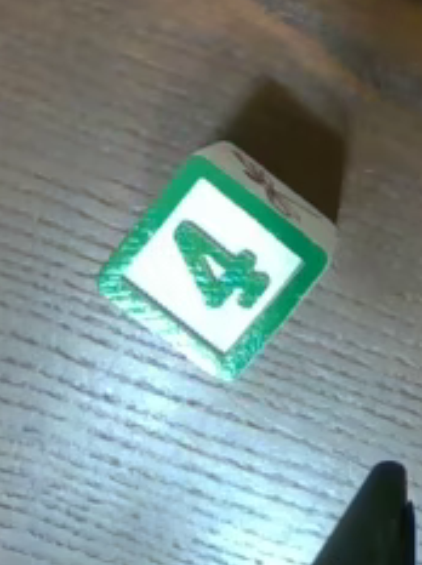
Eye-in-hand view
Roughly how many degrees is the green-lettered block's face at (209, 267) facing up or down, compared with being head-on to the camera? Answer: Down by 13 degrees.
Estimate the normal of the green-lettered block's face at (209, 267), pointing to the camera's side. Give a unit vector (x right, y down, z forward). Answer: (-0.18, 0.24, -0.95)
